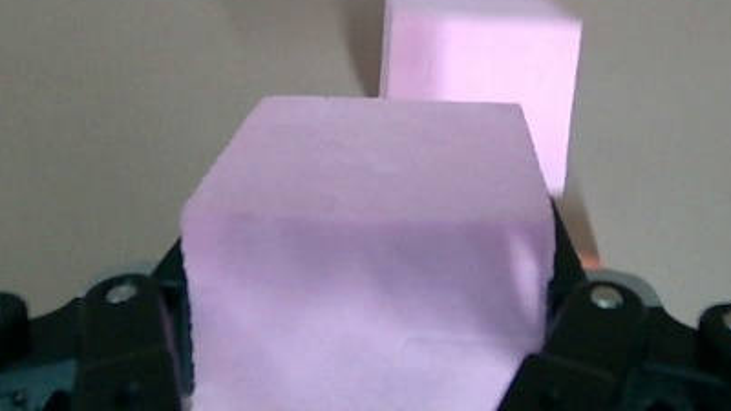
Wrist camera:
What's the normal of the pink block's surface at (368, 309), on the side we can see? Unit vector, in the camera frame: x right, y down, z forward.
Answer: x=-0.08, y=0.44, z=-0.90
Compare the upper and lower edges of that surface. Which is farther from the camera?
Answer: the lower edge
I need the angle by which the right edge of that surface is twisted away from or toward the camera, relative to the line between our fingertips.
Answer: 0°
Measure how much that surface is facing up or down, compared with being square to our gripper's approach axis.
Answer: 3° down
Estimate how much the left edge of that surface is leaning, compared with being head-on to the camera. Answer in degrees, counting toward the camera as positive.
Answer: -5
